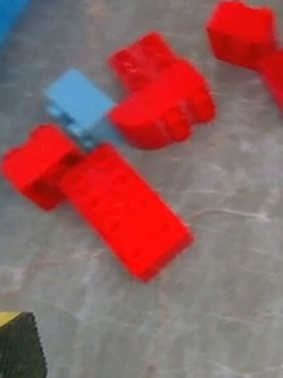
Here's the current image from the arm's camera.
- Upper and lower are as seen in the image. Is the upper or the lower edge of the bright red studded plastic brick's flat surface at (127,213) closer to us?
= Lower.
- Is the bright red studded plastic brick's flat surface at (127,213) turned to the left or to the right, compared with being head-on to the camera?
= Left.
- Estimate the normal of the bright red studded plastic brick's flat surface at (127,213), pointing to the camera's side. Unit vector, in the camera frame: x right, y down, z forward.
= x=-0.22, y=-0.32, z=-0.92
